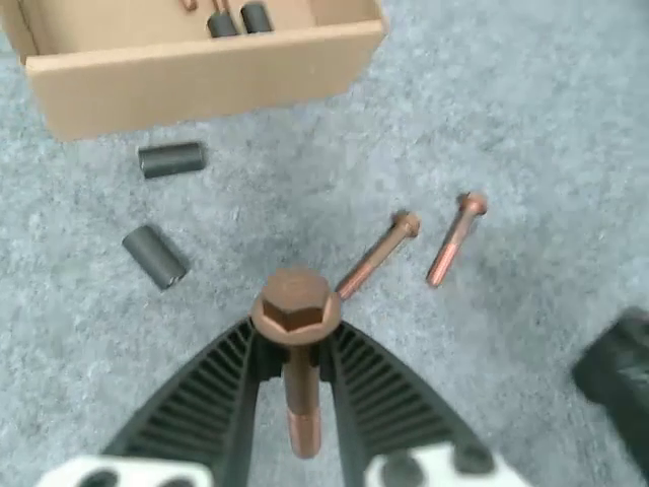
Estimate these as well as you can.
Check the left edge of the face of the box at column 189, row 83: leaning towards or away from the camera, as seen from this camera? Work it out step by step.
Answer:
Normal (right, down, forward): x=0.33, y=0.93, z=-0.15
Result: Towards the camera.
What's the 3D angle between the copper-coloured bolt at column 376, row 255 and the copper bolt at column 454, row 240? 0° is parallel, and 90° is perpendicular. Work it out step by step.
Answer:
Ends: upper column 415, row 214; lower column 338, row 296
Axis, lower to upper (right, down, forward): x=0.67, y=-0.66, z=0.34
Other ends: upper column 478, row 193; lower column 430, row 285
Other axis, lower to upper: x=0.50, y=-0.80, z=0.32
Result: 13°.
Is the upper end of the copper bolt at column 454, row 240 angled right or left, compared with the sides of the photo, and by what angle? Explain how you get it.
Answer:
Ends: upper column 478, row 193; lower column 430, row 285
Result: 27° right.
